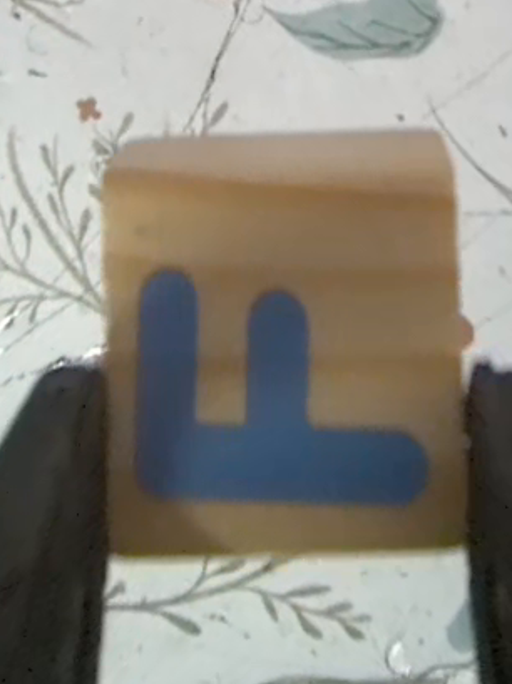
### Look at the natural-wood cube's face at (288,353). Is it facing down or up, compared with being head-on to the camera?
down

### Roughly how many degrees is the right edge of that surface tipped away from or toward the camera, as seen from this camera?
2 degrees toward

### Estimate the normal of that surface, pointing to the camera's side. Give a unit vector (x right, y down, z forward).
x=-0.06, y=0.31, z=-0.95

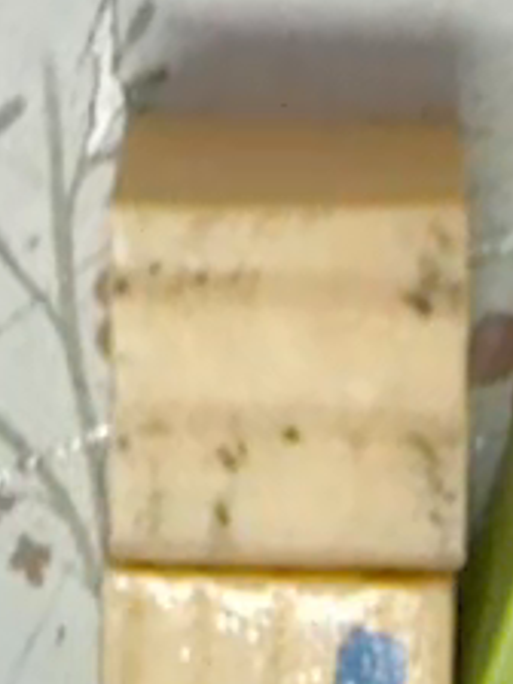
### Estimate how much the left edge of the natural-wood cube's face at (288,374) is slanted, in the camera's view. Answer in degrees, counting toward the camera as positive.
-1

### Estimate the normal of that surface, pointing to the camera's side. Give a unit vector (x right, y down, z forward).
x=-0.03, y=0.53, z=-0.85

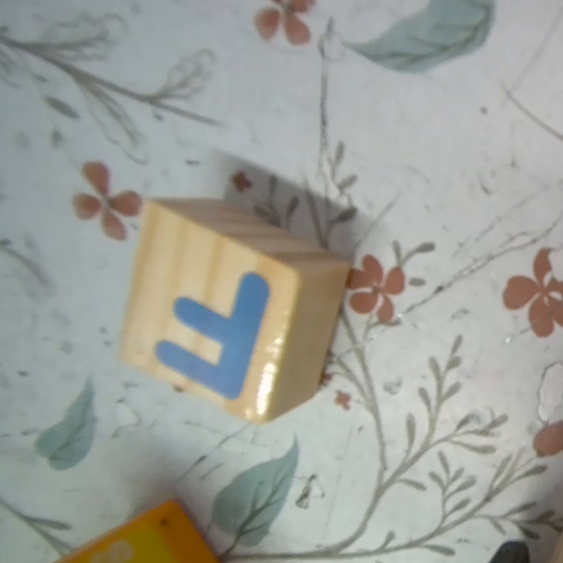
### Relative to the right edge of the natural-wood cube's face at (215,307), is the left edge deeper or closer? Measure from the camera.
deeper

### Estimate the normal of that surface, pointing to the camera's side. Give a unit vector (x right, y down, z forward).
x=-0.66, y=0.16, z=-0.73

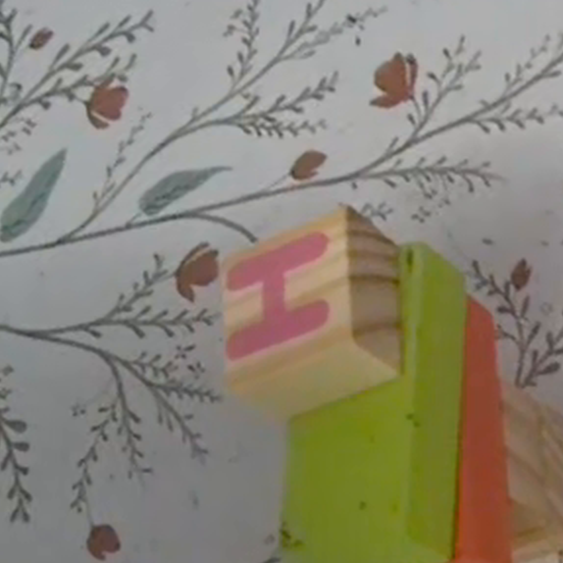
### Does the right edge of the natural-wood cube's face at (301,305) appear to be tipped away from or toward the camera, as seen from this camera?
toward

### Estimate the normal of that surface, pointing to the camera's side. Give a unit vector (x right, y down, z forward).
x=-0.67, y=-0.39, z=-0.63

